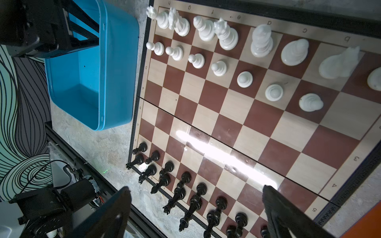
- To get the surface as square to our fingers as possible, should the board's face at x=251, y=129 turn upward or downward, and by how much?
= turn it 14 degrees down
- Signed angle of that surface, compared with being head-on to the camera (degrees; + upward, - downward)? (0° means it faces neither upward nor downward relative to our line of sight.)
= -15
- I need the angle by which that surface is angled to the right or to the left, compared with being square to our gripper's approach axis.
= 27 degrees left
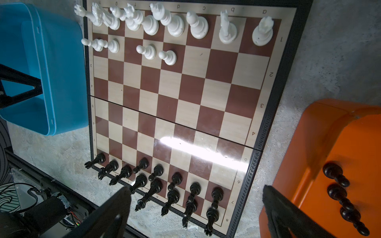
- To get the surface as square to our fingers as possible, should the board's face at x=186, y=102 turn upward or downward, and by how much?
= turn it 14 degrees down
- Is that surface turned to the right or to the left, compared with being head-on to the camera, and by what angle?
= 24 degrees left
